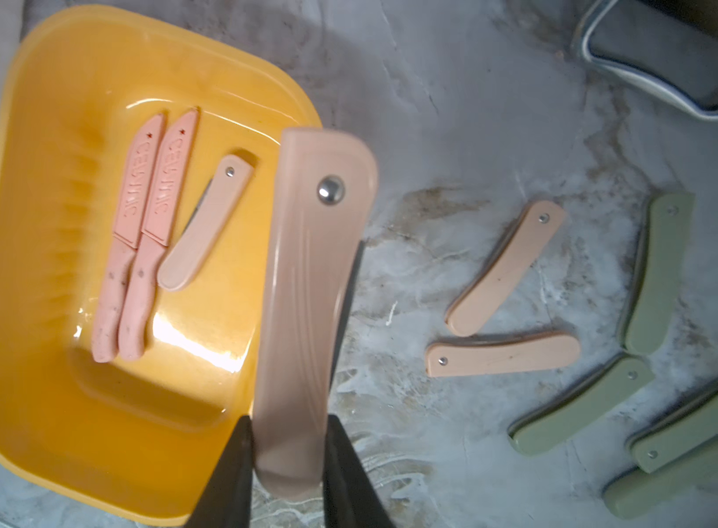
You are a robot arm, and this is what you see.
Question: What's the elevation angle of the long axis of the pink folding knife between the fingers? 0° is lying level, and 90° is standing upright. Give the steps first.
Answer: Ends: upper 336,130; lower 273,495
Axis, lower to upper (right, down, forward): (0.21, -0.95, -0.24)
Up: (0.16, 0.16, -0.97)
Result: 7 degrees

